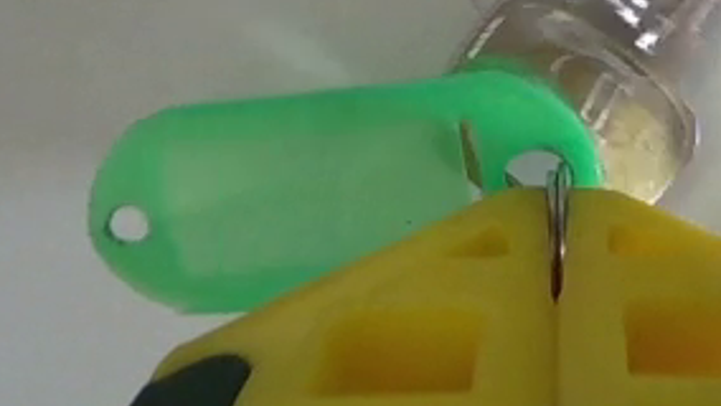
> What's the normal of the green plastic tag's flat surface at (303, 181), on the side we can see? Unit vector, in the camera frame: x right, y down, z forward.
x=-0.29, y=0.31, z=-0.91
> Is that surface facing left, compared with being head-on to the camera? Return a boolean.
true
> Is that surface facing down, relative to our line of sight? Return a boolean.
true
